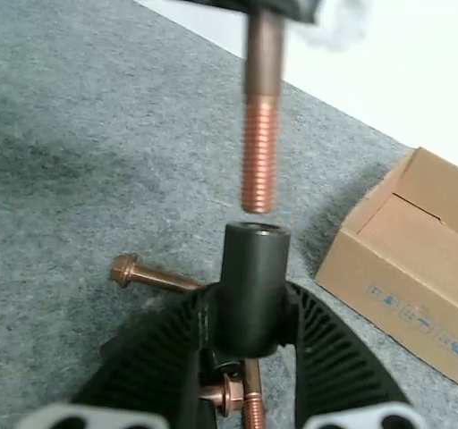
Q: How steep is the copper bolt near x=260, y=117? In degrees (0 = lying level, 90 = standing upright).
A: 63 deg
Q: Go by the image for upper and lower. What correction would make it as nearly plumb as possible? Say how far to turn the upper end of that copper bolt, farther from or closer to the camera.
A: Turn it closer to the camera by 24 deg
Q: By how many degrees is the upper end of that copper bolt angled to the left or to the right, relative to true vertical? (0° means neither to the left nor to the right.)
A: Left by 13 deg
